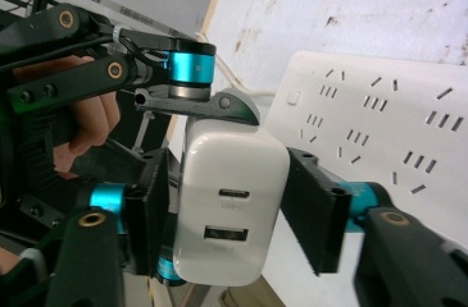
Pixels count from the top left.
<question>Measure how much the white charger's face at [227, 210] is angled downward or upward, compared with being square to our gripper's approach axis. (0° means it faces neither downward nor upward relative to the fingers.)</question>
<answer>Down by 1°.</answer>
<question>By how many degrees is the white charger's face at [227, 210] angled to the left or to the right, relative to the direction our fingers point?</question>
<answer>Left by 1°.</answer>
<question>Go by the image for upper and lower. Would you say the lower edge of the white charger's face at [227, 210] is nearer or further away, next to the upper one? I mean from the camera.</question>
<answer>Further away.</answer>
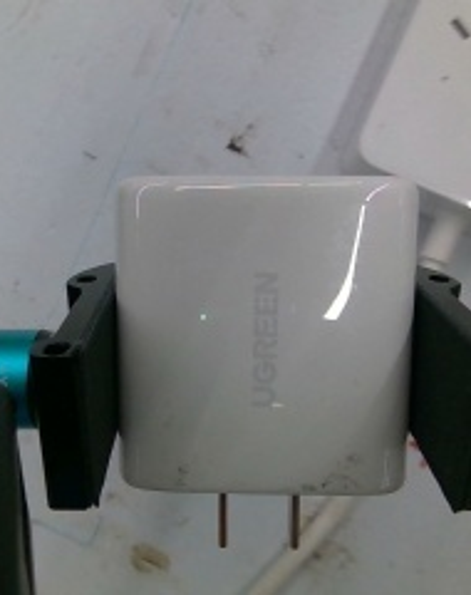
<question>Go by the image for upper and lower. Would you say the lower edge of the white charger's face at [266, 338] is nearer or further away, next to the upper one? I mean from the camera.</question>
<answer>Further away.</answer>
